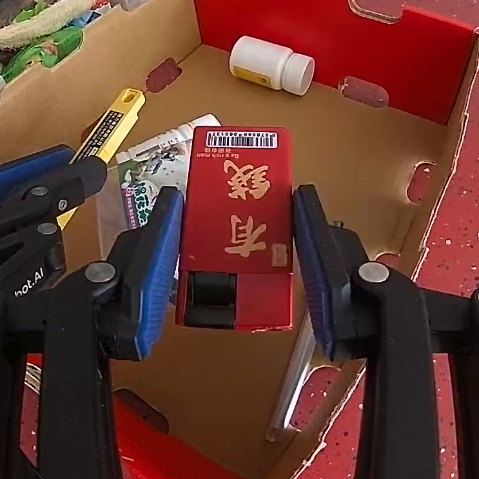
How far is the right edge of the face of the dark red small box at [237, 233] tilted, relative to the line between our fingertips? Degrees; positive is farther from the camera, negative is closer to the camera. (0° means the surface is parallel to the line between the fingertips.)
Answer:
-1
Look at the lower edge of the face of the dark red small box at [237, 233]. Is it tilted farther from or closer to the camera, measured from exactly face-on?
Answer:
Closer.
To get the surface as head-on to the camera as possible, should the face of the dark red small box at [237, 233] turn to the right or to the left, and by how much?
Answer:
0 degrees.
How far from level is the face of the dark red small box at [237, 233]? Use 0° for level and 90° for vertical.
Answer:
10 degrees.
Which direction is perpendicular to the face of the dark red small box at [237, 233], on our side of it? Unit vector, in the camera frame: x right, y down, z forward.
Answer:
(0.00, -0.30, -0.95)
